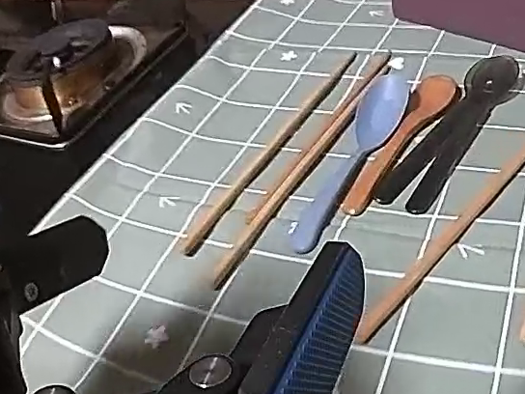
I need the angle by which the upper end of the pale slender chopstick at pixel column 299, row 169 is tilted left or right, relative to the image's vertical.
right by 37°

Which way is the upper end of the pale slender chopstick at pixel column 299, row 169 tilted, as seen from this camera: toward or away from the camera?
away from the camera

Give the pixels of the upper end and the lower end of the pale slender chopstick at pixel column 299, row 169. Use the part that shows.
column 390, row 54 and column 213, row 287

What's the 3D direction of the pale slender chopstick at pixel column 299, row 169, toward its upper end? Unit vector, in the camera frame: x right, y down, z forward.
[0.52, -0.65, 0.56]

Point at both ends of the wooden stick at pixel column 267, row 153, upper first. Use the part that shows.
column 356, row 54 and column 184, row 253

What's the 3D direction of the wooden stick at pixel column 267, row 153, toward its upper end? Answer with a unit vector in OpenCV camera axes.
[0.53, -0.64, 0.56]

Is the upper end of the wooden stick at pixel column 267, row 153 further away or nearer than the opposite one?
further away

